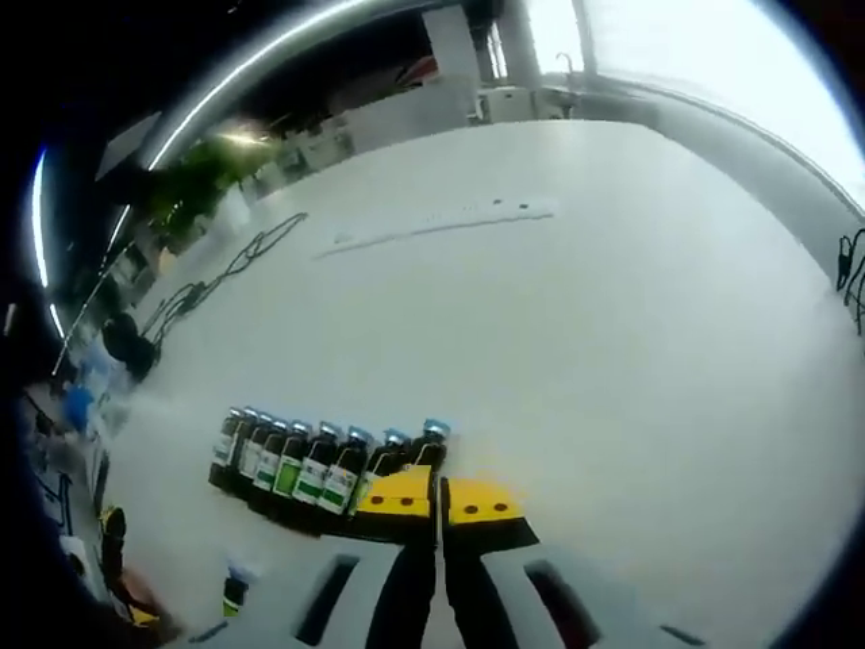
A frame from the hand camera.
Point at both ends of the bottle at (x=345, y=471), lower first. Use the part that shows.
(x=329, y=511) and (x=363, y=430)
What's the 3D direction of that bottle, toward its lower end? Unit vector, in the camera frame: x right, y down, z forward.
[-0.30, 0.72, -0.62]
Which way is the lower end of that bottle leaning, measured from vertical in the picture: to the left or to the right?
to the left
